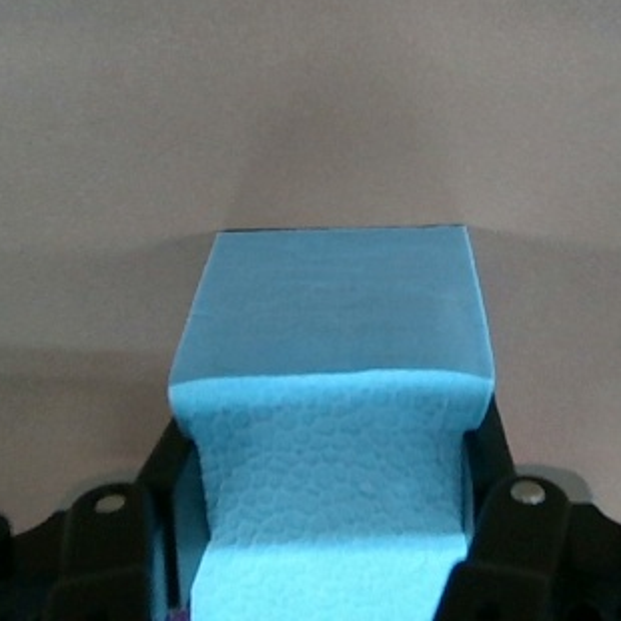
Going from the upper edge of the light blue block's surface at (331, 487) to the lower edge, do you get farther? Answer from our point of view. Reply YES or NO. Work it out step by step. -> Normal (right, down, forward): (-0.06, 0.46, -0.89)
Result: YES
